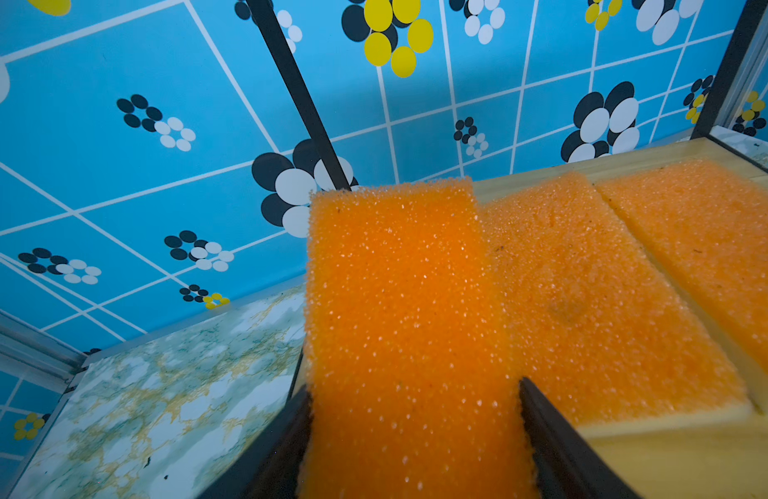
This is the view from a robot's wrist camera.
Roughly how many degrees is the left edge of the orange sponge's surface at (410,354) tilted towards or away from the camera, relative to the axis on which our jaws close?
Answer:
1 degree towards.
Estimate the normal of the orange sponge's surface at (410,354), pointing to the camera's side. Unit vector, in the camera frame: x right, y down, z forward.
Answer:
x=-0.07, y=-0.43, z=-0.90
